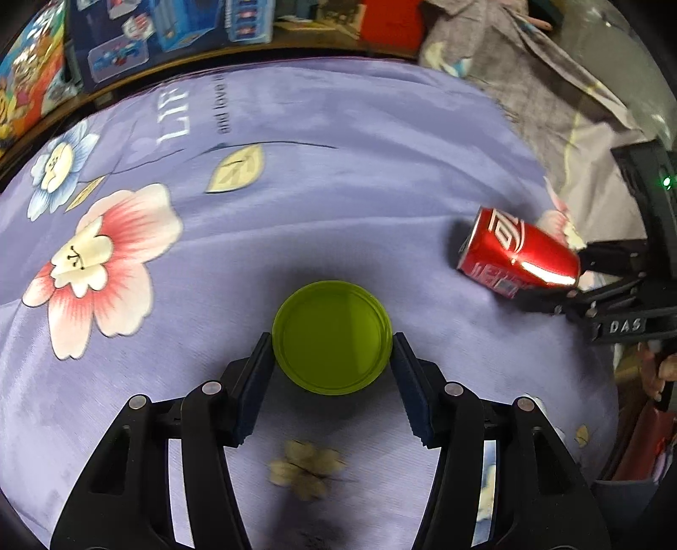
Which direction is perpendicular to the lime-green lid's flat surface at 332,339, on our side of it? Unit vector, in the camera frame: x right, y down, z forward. (0.08, -0.43, -0.90)
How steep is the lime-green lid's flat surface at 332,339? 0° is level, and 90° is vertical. 6 degrees.
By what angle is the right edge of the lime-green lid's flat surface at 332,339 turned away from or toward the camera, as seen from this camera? Away by 4 degrees.
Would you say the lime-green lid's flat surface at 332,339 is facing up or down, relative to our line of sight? Up.
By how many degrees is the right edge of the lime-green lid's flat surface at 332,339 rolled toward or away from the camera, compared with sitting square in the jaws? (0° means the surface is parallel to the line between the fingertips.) Away by 2 degrees.
